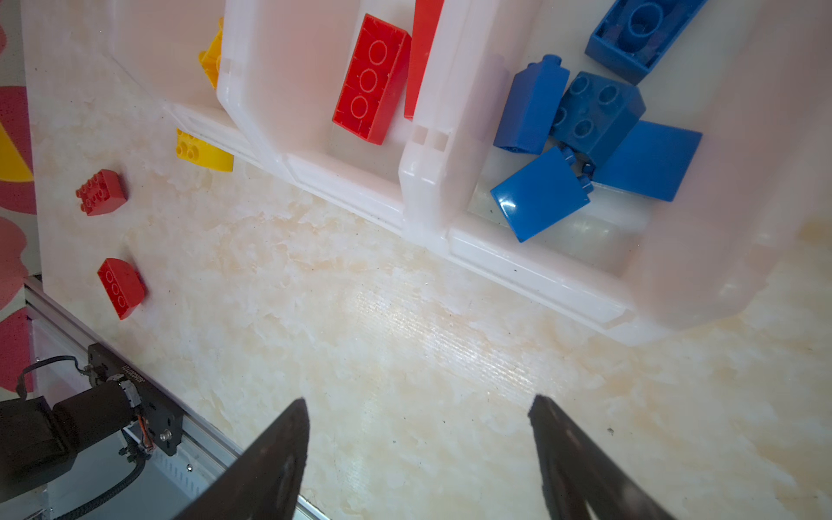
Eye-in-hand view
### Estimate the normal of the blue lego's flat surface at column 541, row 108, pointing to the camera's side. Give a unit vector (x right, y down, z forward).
(-0.04, 0.27, -0.96)

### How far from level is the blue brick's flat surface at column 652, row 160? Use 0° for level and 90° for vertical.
2 degrees

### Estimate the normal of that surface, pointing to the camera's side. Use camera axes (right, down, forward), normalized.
(-0.35, 0.20, -0.91)

